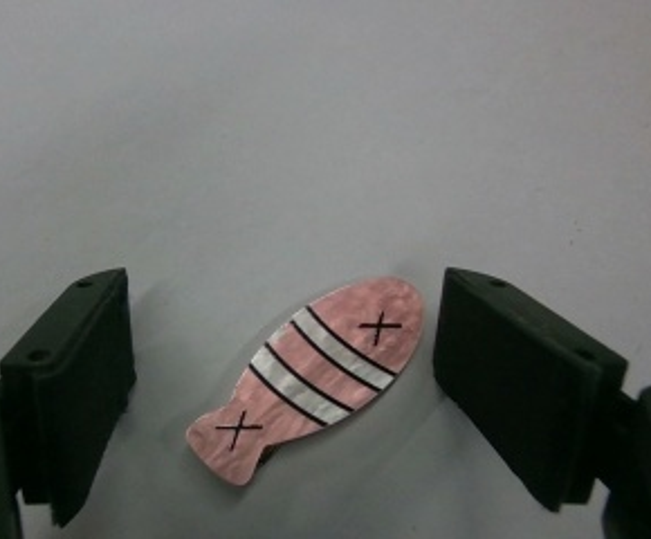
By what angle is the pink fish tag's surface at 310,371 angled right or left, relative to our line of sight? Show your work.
Normal (right, down, forward): (0.20, -0.38, -0.91)
Result: 10 degrees right
